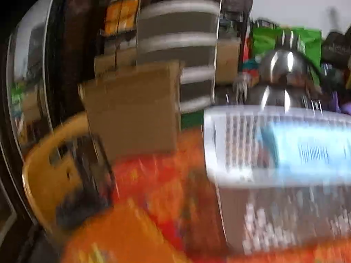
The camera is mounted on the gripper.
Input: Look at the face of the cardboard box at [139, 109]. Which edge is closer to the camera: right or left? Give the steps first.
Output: Normal (right, down, forward): (-0.09, 0.38, -0.92)
Result: right
